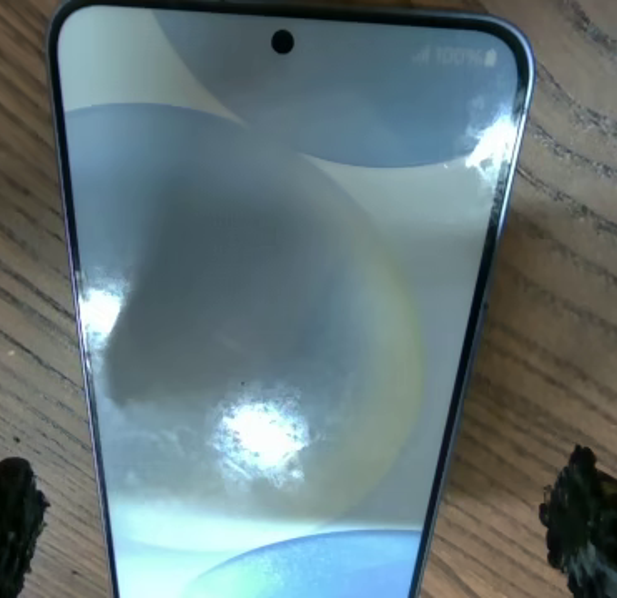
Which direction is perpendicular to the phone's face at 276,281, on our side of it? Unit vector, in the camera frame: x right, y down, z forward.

(-0.08, 0.40, -0.91)

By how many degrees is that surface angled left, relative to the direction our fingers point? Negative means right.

4

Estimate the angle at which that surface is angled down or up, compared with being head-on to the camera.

22° down

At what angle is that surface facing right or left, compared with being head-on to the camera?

8° left

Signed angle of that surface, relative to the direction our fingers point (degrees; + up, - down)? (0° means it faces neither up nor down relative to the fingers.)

2

